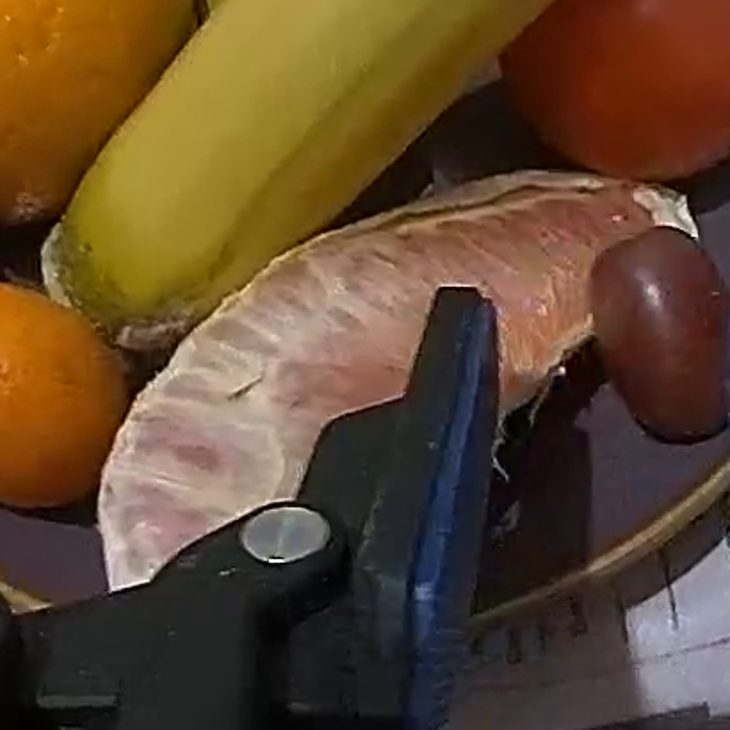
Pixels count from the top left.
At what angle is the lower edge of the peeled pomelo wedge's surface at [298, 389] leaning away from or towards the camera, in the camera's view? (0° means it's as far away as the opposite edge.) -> towards by 31 degrees
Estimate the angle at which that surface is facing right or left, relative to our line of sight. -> right by 1 degree
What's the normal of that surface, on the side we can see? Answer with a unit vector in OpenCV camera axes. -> [0.07, -0.54, -0.84]
